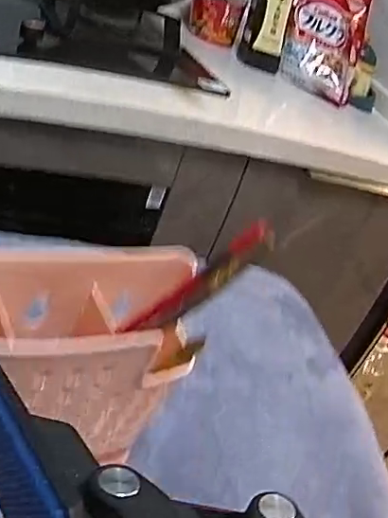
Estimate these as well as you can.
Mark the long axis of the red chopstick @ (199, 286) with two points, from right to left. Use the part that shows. (271, 229) and (122, 340)
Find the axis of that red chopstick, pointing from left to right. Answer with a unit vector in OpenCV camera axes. (0.78, -0.55, -0.29)
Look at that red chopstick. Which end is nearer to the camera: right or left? The right end
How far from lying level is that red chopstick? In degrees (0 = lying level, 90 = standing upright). 62 degrees
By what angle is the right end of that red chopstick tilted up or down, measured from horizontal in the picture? 37 degrees up
